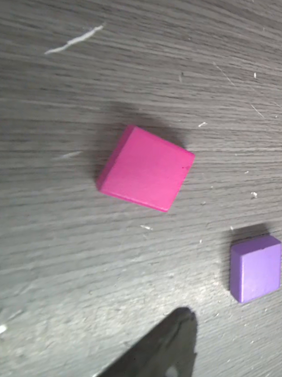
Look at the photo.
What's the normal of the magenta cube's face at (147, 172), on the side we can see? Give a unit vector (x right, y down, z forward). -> [0.18, 0.21, -0.96]
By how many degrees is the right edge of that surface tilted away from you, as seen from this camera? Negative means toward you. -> 11
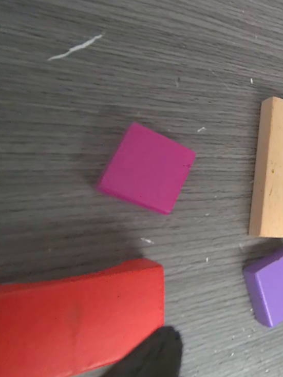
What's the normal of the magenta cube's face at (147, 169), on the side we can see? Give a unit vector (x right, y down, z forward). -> [0.19, -0.05, -0.98]
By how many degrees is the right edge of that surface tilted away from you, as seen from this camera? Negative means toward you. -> 12
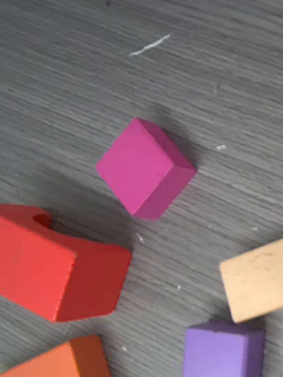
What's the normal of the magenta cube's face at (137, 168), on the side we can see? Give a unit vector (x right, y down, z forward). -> [-0.67, -0.11, -0.73]
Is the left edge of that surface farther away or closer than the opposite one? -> farther away
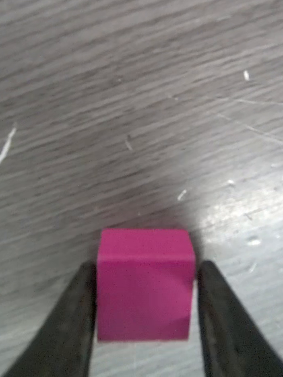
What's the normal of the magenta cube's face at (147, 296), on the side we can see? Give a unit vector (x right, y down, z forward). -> [0.01, 0.37, -0.93]
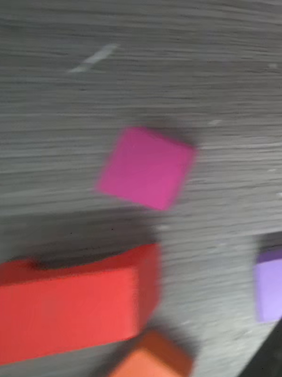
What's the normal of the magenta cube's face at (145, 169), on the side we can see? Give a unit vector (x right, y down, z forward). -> [-0.36, 0.14, -0.92]
